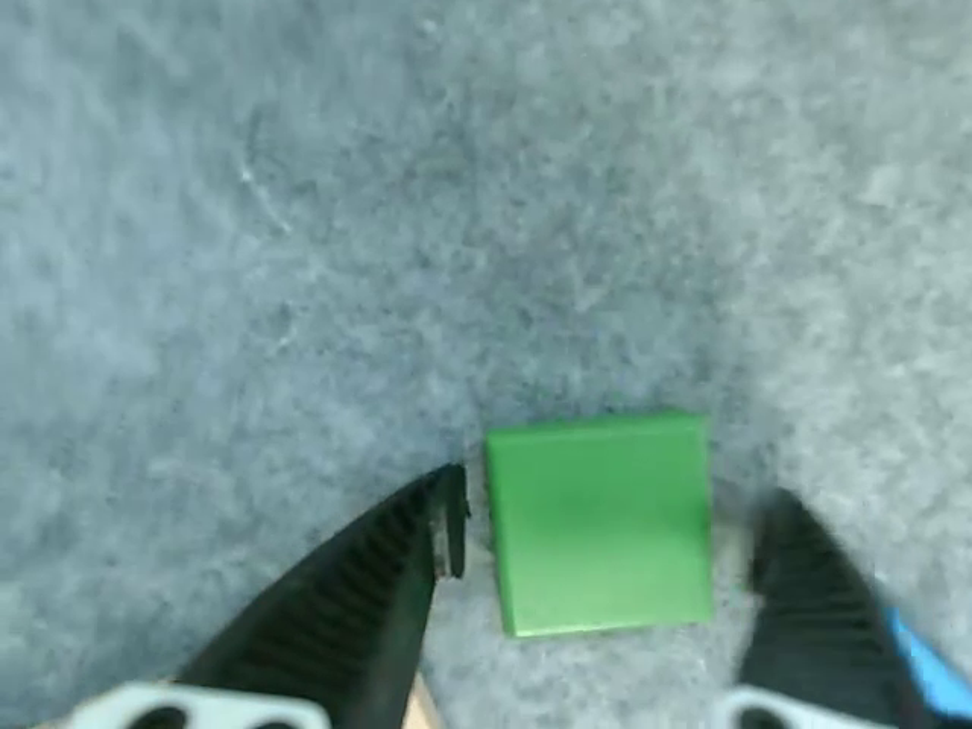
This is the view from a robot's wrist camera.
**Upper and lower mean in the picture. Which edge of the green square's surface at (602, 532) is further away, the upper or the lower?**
The lower edge.

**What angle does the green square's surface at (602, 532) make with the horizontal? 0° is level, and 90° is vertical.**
3°.

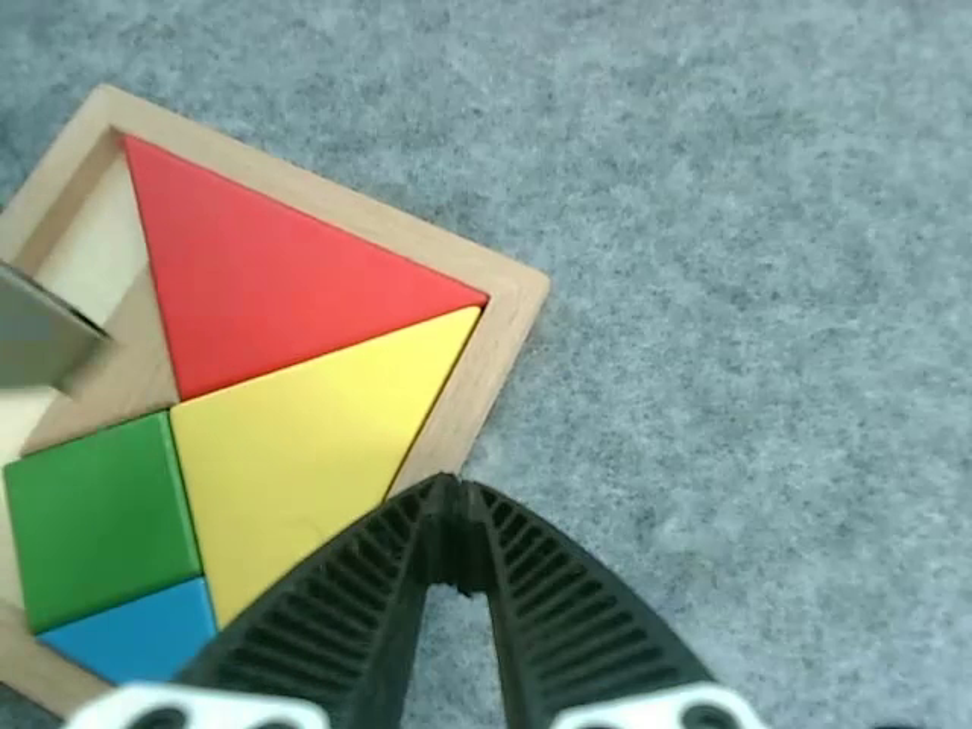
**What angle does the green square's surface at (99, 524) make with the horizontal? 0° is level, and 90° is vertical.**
2°.

